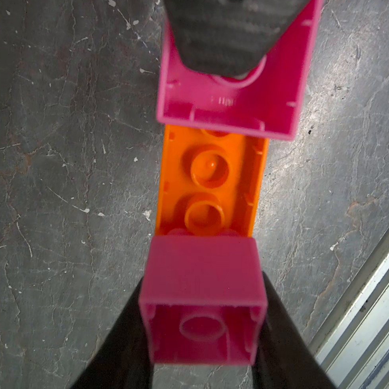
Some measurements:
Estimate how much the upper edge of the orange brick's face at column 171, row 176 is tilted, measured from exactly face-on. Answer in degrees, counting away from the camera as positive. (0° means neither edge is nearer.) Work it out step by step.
Normal (right, down, forward): x=-0.03, y=0.36, z=-0.93
Result: -18
